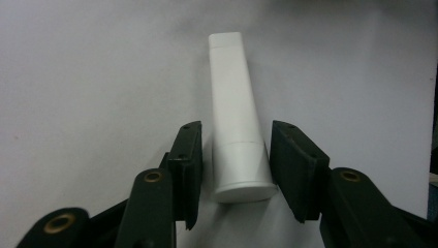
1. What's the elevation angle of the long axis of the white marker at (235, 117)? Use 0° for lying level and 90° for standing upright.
1°.
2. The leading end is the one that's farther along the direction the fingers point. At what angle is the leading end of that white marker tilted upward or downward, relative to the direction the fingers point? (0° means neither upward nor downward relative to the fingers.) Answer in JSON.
{"direction": "up", "degrees": 42}
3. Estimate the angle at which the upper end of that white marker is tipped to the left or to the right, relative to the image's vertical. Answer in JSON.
{"direction": "left", "degrees": 7}
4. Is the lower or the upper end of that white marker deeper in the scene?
The upper end.
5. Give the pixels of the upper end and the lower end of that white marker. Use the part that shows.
(224, 32) and (245, 202)
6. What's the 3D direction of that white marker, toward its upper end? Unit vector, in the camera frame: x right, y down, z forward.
(-0.07, -0.86, 0.50)
